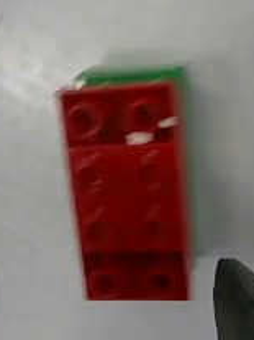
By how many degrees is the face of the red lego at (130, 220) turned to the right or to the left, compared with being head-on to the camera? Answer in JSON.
{"direction": "left", "degrees": 8}
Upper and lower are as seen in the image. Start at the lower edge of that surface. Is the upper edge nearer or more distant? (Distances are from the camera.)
nearer
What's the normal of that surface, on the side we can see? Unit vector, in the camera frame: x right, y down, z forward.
[-0.13, 0.33, -0.93]
